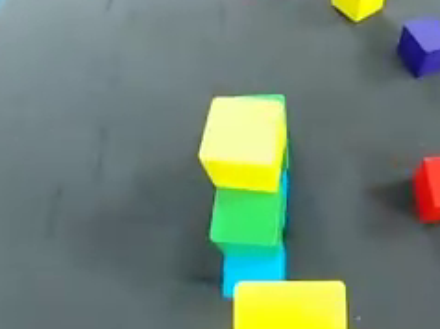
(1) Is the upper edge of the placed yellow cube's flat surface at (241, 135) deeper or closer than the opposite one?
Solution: deeper
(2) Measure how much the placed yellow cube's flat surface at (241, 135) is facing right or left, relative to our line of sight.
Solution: 11 degrees left
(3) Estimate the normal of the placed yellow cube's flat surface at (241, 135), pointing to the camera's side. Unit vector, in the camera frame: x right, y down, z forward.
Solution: (-0.23, -0.40, -0.89)
